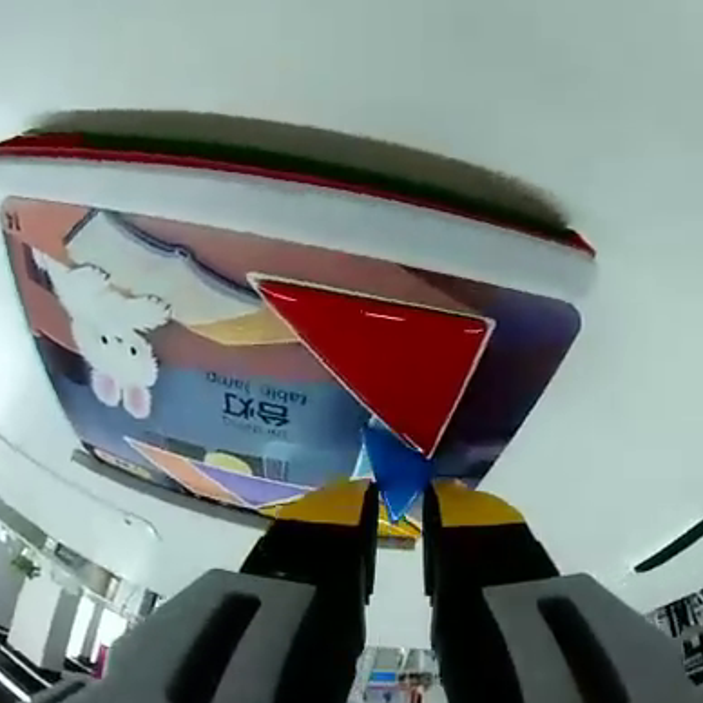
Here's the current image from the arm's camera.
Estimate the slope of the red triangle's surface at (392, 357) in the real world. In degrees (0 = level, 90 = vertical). 3 deg.
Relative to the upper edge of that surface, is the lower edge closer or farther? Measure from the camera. Farther.
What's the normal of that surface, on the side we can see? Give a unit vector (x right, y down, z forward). x=-0.09, y=0.64, z=-0.76
